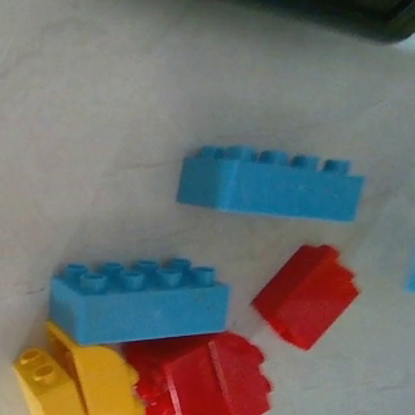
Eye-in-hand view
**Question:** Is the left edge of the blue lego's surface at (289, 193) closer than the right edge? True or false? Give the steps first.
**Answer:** Normal (right, down, forward): [0.60, 0.13, -0.79]
Result: True

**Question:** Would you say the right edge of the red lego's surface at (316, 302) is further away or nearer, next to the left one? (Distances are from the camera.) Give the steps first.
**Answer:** Normal (right, down, forward): [0.59, 0.12, -0.80]
Result: Further away

